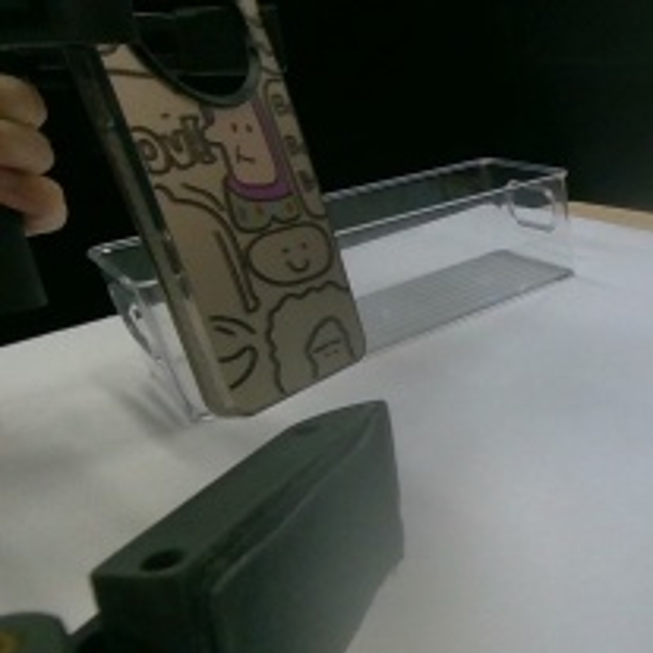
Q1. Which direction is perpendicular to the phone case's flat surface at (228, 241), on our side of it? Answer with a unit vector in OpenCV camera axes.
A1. x=0.75, y=-0.12, z=-0.65

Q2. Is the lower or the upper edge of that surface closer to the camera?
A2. The lower edge.

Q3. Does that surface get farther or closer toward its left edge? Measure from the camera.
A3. Closer.

